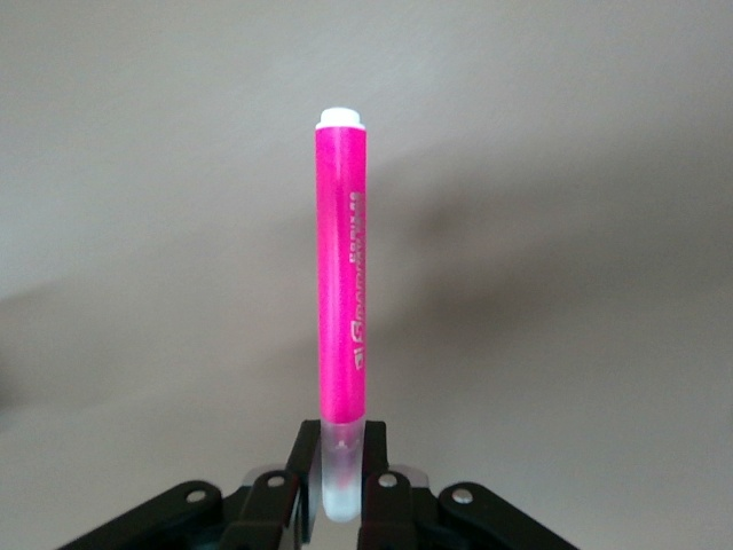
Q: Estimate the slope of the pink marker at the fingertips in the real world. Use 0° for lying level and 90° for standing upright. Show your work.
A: Ends: upper (343, 108); lower (341, 520)
Axis, lower to upper (right, down, forward): [0.02, -0.96, -0.28]
Up: [-0.08, 0.31, -0.95]
Result: 2°
